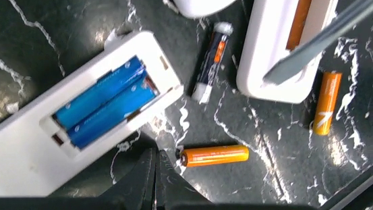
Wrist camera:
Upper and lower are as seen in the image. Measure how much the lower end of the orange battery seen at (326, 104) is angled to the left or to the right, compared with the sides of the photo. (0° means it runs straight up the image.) 12° left.
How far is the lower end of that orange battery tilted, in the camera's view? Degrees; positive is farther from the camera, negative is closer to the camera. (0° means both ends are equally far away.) 9
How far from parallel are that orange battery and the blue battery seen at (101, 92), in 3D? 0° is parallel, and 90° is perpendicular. 53°.
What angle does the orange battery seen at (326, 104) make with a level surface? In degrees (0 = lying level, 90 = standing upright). 1°.
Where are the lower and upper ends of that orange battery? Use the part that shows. (319, 134) and (333, 72)
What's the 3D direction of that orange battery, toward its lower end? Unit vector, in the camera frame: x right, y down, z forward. x=-0.07, y=0.98, z=0.21
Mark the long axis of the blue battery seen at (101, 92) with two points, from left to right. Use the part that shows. (60, 123) and (141, 62)
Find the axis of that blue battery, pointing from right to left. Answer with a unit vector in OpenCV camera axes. x=-0.78, y=0.60, z=-0.17
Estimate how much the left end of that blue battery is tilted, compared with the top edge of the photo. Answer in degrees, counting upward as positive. -37
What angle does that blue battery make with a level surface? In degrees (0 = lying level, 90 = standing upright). 3°.
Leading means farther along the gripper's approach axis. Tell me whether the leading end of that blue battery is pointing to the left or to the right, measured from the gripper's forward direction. Right.
